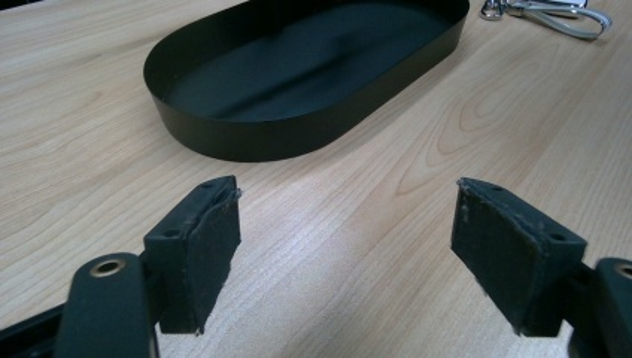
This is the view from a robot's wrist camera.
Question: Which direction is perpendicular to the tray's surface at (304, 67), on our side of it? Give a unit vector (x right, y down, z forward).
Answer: [0.01, -0.65, -0.76]

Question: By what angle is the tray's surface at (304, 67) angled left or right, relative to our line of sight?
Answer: 2 deg left

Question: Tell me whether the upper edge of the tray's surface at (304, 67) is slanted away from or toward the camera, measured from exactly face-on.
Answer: Away

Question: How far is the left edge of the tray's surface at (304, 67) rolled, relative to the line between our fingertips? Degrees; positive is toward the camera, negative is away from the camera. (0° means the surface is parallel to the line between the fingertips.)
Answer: 0

